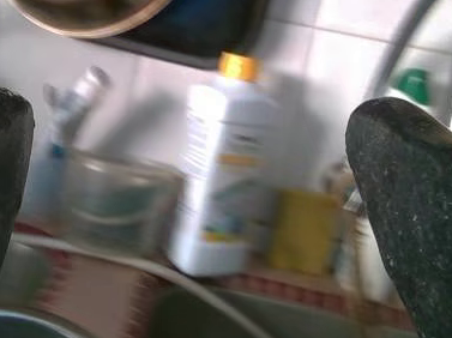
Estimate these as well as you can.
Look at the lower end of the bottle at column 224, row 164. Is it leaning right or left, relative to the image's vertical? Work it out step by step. Ends: lower column 206, row 278; upper column 240, row 55
Result: Left.
